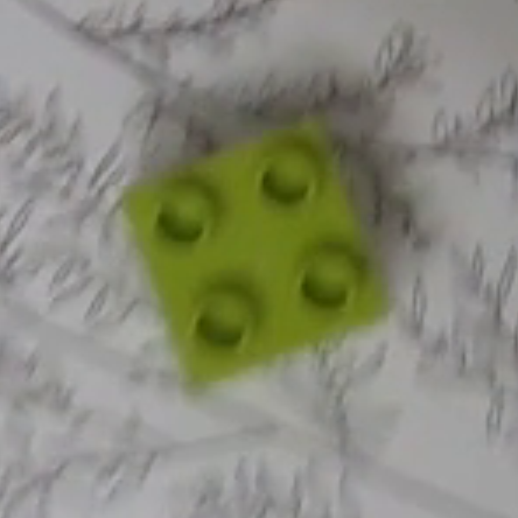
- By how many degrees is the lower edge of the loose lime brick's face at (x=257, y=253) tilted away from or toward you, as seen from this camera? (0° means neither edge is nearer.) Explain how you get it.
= Normal (right, down, forward): x=-0.01, y=0.03, z=-1.00
Result: 2° away.
